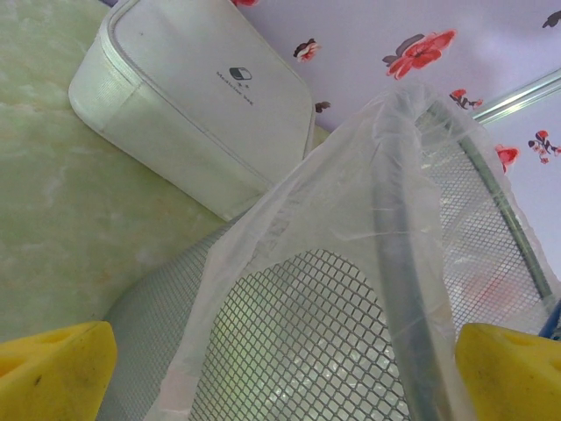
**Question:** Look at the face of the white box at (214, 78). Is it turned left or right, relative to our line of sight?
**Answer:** Right

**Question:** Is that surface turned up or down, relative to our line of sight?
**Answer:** Up

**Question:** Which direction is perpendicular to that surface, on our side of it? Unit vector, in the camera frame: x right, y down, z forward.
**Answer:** [0.72, -0.33, -0.61]

